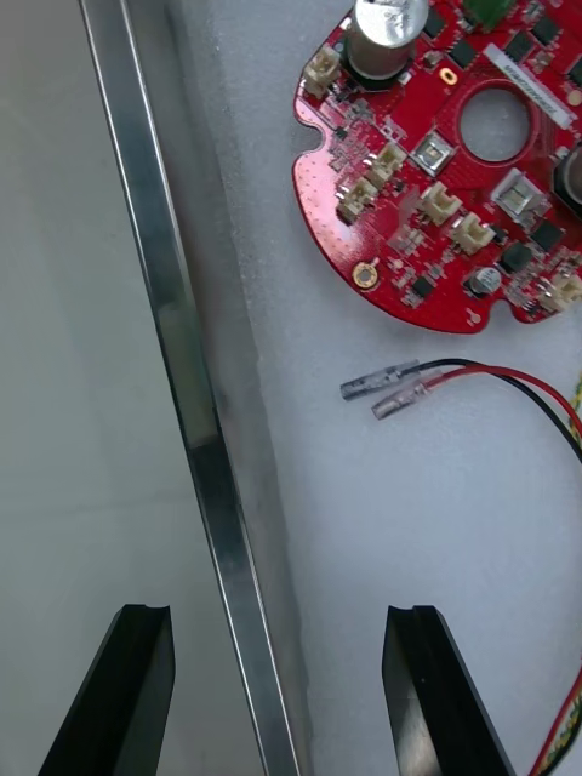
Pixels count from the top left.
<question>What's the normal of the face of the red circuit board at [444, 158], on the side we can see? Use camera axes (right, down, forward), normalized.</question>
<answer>[0.02, 0.12, -0.99]</answer>
